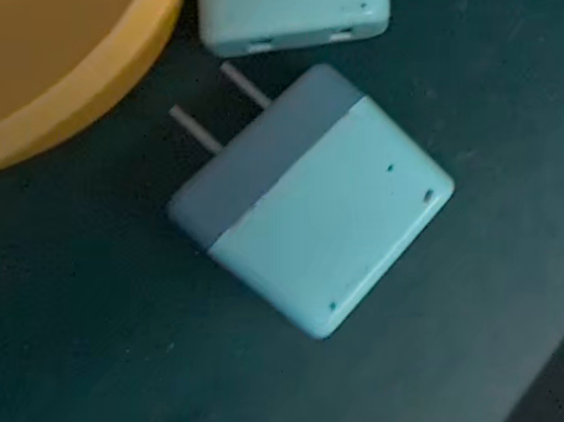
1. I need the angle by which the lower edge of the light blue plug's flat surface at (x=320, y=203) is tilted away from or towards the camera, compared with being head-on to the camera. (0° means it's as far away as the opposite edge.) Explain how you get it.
Normal (right, down, forward): x=-0.05, y=0.01, z=-1.00
Result: away from the camera by 1 deg
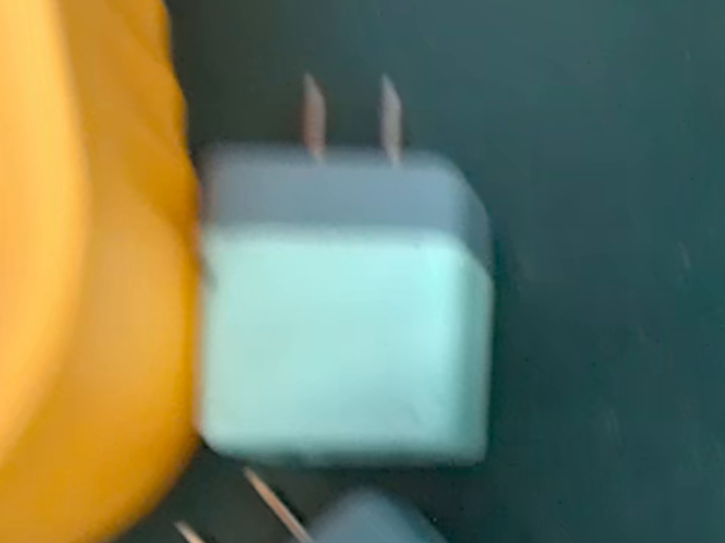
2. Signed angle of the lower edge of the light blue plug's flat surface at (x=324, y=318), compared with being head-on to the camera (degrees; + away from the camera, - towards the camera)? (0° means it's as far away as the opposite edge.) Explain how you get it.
Normal (right, down, forward): x=-0.32, y=-0.29, z=-0.90
Result: -15
